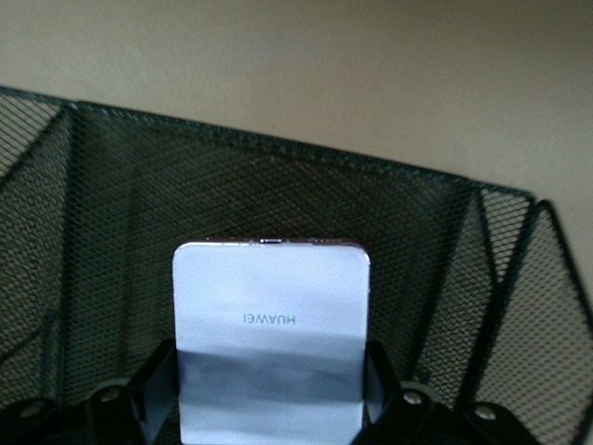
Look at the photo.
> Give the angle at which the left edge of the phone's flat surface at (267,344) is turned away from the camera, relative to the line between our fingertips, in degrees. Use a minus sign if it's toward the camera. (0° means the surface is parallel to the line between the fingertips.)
2
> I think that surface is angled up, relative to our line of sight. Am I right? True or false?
False
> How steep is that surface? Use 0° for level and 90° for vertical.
8 degrees
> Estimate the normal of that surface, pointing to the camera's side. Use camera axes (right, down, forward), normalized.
(-0.04, 0.08, -1.00)
